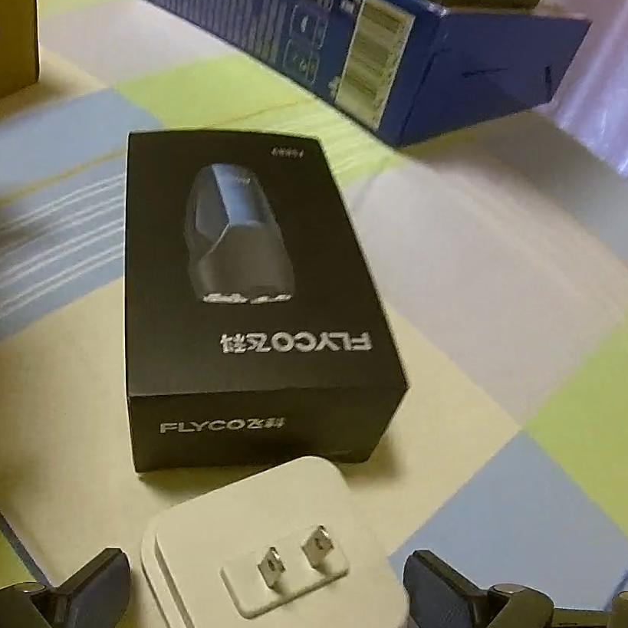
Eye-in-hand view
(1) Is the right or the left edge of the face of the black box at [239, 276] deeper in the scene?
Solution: Right.
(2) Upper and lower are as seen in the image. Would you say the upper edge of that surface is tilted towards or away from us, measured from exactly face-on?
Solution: Away.
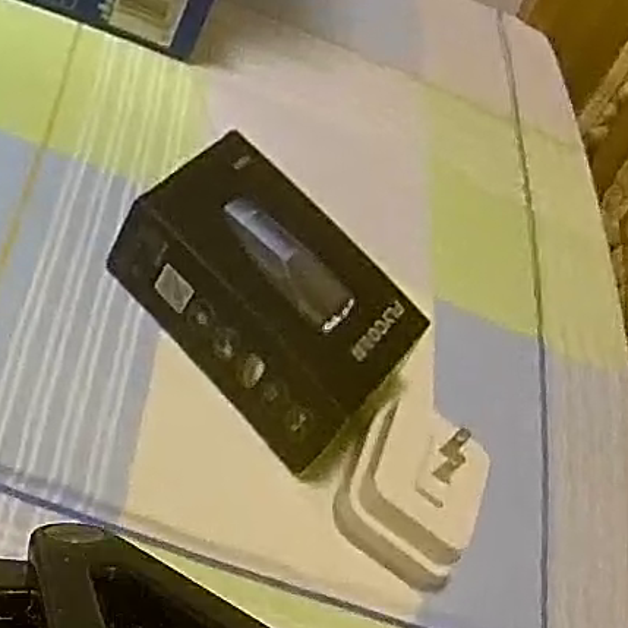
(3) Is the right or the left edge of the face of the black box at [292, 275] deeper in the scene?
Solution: Right.
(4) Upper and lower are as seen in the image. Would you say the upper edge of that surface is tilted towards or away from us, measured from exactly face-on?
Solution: Away.
